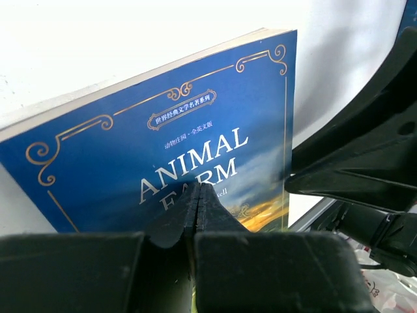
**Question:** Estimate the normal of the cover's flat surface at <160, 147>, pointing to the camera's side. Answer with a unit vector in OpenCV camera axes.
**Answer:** (0.55, 0.45, -0.71)

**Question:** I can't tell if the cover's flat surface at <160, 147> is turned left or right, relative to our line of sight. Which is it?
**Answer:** right

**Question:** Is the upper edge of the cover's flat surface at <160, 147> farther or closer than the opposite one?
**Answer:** closer

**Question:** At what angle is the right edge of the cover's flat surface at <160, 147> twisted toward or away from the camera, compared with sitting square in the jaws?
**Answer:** 33 degrees away

